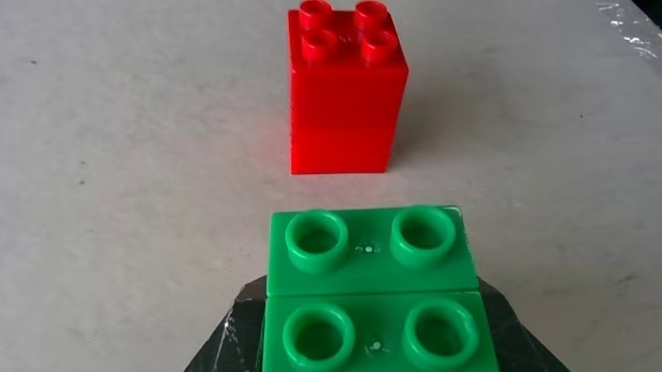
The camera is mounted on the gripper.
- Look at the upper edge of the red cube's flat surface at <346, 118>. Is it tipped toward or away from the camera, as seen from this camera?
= toward
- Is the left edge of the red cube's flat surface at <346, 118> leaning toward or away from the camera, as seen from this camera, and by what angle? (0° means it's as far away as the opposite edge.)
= toward by 7°
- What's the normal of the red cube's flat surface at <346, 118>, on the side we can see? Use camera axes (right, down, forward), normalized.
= x=0.08, y=0.73, z=-0.68
